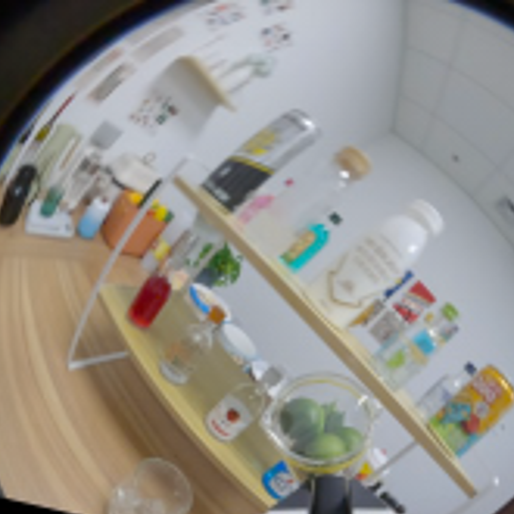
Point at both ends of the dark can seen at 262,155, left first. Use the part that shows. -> 217,197 and 310,119
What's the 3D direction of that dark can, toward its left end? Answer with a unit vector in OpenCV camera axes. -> [-0.69, 0.72, 0.12]
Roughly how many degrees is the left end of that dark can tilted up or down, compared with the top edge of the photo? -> Down by 40°.
